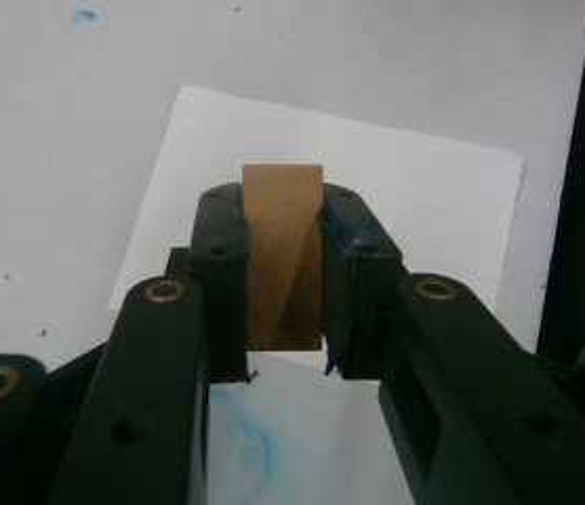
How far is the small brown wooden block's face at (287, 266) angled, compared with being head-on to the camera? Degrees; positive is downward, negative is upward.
13
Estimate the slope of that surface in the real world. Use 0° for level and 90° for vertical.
26°.
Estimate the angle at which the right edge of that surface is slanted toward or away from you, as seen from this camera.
Away by 6°.
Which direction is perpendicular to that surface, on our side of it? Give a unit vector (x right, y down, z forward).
[0.11, 0.19, -0.98]
